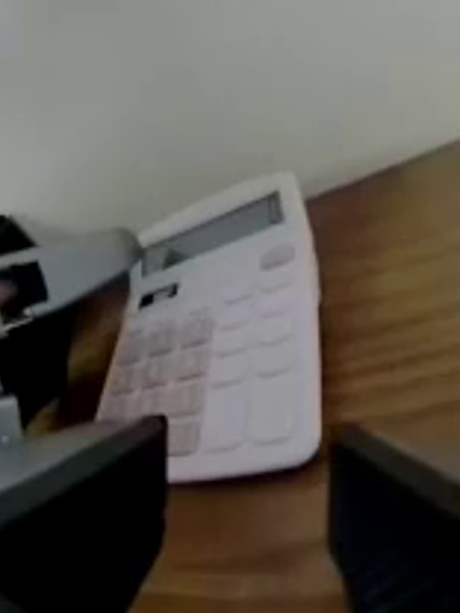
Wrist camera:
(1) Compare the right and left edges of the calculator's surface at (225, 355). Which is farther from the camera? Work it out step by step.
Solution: Normal (right, down, forward): (-0.55, -0.48, -0.69)
Result: Left
